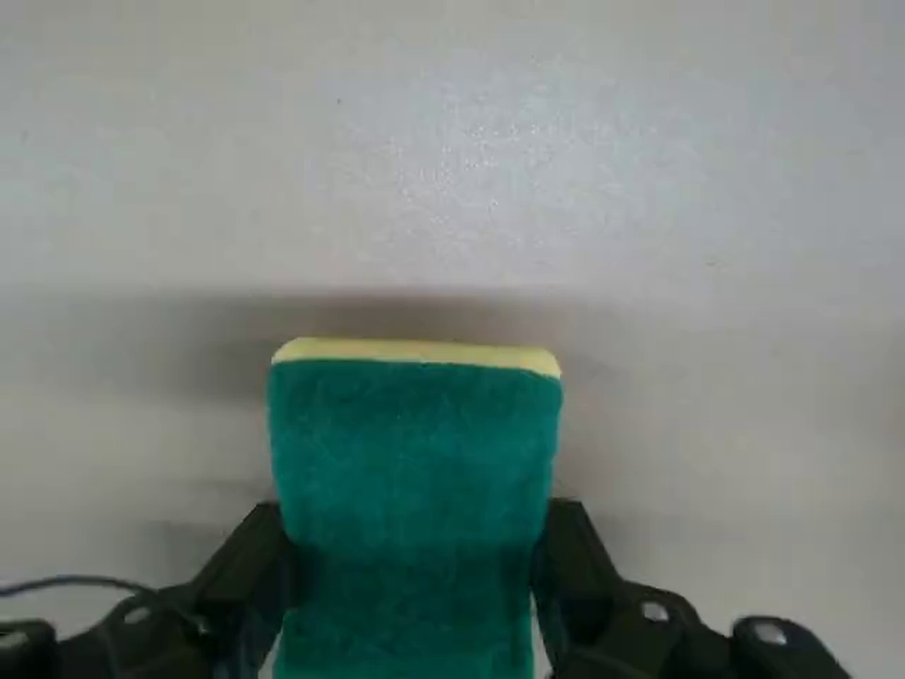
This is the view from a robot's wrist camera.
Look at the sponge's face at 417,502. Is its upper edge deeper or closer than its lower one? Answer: closer
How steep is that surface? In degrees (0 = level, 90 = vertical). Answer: 2 deg
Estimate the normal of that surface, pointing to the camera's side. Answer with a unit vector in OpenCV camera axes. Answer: (0.03, 0.18, -0.98)
